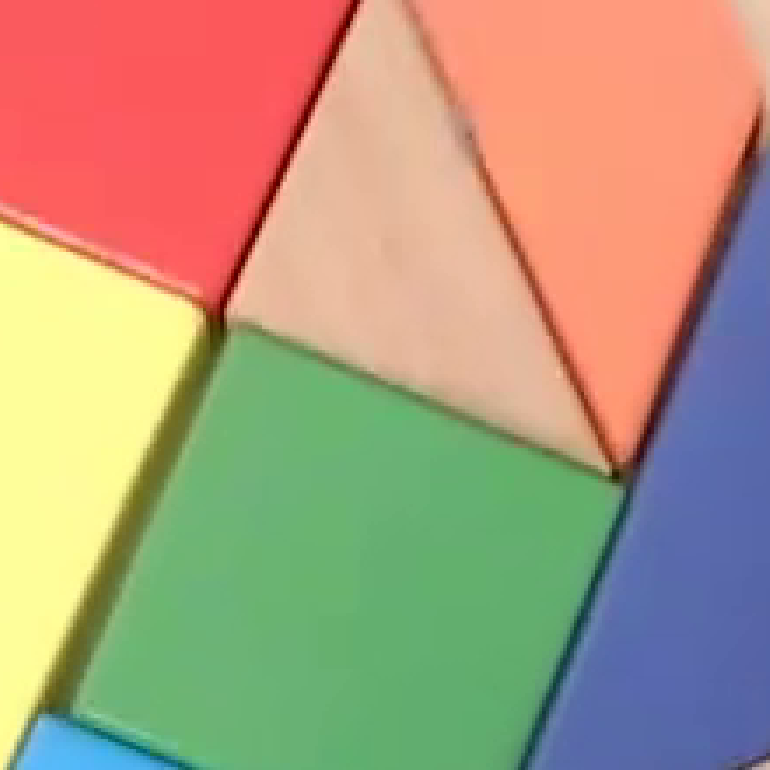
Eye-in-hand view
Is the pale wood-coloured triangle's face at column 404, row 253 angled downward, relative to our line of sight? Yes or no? No
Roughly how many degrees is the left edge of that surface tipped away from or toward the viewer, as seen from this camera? Toward by 5°
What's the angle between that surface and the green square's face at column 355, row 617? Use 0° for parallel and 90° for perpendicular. 2°
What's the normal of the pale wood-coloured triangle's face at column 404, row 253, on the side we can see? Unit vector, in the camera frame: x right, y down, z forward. (0.06, -0.33, -0.94)
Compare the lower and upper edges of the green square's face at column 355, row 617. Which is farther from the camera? Upper
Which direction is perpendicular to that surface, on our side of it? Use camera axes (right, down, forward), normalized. (0.04, -0.35, -0.94)
